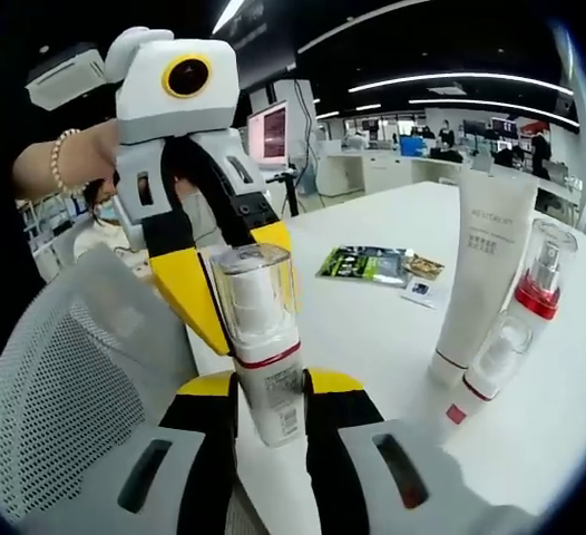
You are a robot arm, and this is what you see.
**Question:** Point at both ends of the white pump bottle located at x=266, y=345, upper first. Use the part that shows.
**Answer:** x=246, y=244 and x=288, y=444

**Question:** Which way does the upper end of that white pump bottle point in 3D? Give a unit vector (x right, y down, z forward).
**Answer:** x=-0.15, y=-0.97, z=-0.20

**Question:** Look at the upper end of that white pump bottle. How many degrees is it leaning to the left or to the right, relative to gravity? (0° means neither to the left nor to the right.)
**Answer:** Right by 5 degrees.

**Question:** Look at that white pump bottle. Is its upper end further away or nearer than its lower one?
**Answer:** Nearer.

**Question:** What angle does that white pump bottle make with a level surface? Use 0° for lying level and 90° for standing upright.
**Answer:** 73 degrees.

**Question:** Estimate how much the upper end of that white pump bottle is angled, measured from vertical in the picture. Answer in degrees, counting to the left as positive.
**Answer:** 12

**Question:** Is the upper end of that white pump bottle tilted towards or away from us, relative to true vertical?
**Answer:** Away.

